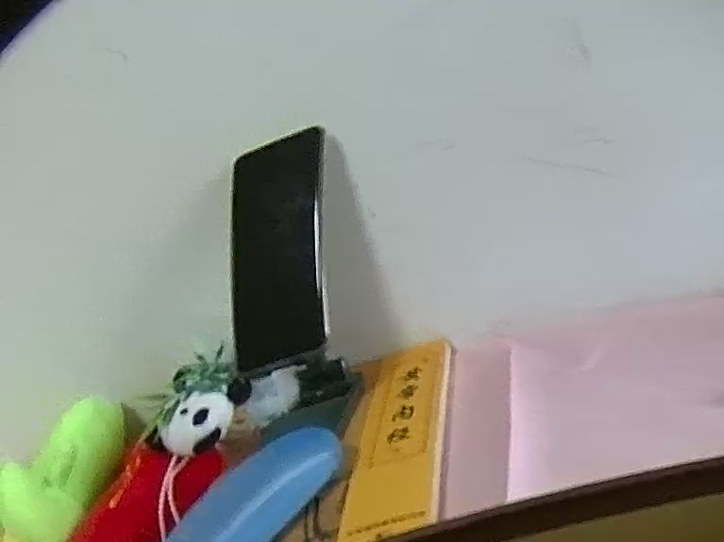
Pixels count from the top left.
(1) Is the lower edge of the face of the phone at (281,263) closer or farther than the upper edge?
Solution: Closer
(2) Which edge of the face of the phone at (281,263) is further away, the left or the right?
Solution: The left edge
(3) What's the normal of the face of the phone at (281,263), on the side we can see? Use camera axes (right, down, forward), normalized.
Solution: [-0.32, -0.18, -0.93]
